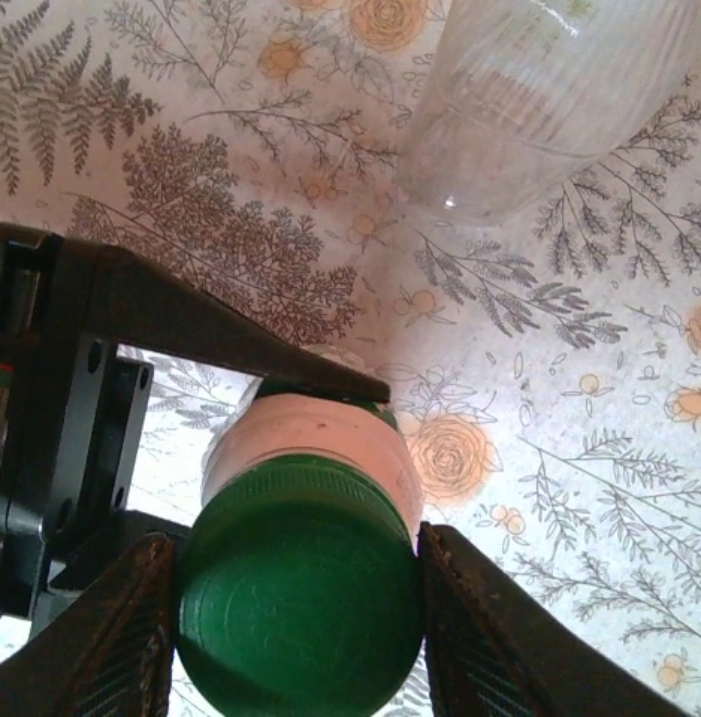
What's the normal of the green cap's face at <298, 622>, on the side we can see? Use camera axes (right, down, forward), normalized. [0.13, 0.00, -0.99]
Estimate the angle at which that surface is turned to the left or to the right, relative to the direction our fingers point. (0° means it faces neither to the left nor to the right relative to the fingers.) to the right by 2 deg
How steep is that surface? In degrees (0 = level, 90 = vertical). 6 deg
